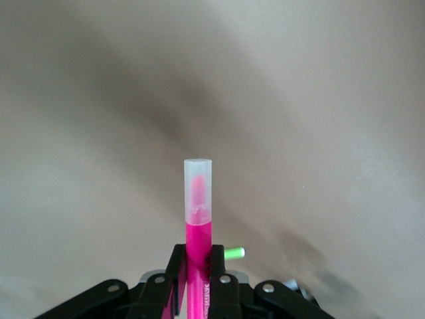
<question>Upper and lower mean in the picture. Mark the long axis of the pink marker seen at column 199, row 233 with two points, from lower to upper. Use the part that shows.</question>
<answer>column 199, row 318 and column 199, row 159</answer>
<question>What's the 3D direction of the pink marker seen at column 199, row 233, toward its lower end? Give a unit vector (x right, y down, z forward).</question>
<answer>(0.00, 1.00, 0.00)</answer>
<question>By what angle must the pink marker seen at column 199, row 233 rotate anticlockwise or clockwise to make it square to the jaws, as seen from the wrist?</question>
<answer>turn it 1 degree anticlockwise</answer>
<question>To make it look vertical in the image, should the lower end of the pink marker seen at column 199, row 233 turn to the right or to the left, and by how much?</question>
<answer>0 degrees</answer>
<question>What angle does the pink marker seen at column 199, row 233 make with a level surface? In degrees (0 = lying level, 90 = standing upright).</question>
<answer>31 degrees</answer>
